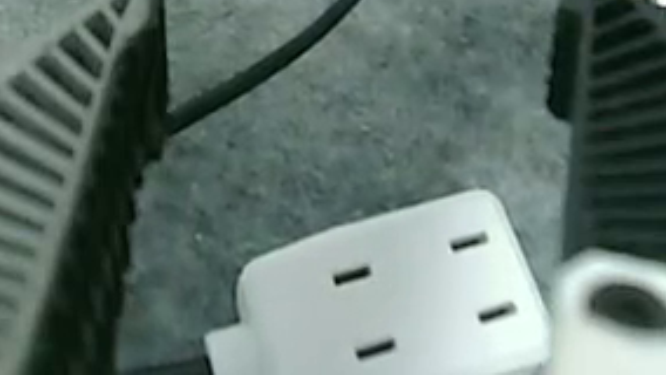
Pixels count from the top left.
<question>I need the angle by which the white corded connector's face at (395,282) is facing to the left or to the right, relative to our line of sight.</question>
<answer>9 degrees right</answer>
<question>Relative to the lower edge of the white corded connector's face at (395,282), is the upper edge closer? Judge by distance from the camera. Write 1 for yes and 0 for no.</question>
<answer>0</answer>
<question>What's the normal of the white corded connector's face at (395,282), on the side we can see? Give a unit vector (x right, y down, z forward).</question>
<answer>[0.11, -0.40, -0.91]</answer>
